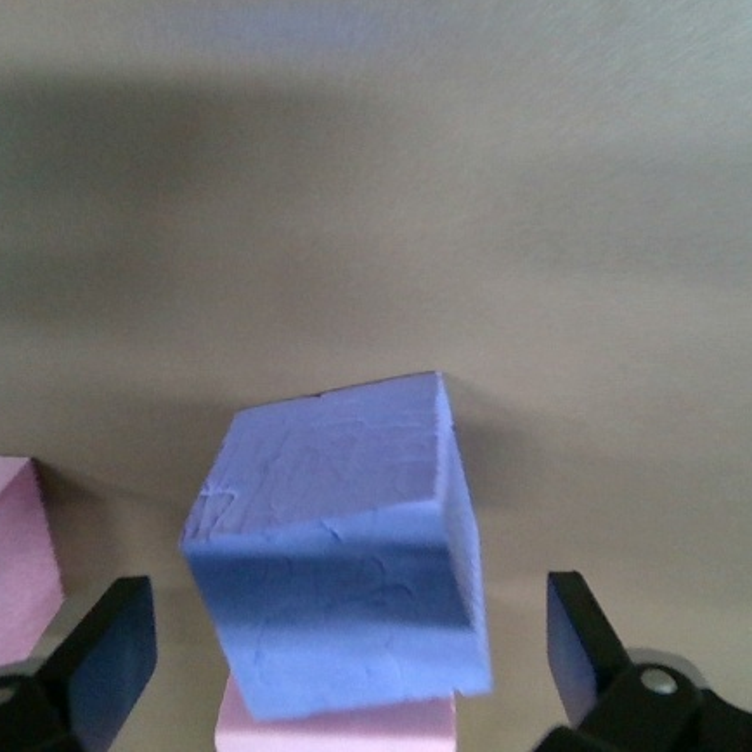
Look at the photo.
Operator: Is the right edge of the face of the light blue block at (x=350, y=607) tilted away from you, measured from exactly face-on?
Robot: no
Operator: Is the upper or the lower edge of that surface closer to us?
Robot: upper
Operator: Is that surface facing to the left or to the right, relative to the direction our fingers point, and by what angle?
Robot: 3 degrees left
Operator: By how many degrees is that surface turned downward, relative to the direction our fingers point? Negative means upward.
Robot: 16
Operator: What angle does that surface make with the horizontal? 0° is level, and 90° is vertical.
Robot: 1 degree
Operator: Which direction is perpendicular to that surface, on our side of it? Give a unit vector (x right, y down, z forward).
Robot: x=-0.07, y=0.44, z=-0.90
